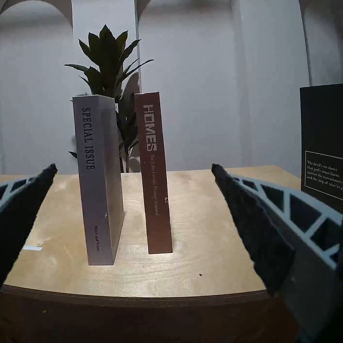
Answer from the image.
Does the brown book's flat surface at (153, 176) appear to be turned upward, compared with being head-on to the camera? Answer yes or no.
no
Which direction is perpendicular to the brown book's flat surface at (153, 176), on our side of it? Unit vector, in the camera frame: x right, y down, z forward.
(0.08, 0.27, -0.96)
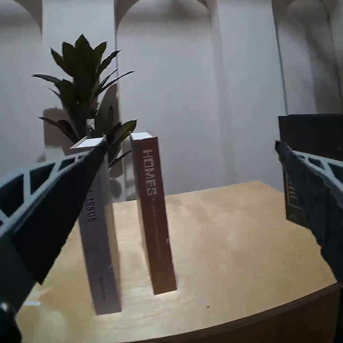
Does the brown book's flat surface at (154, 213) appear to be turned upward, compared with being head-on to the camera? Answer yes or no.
no
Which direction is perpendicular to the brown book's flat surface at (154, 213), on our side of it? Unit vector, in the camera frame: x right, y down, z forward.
(0.19, 0.23, -0.96)
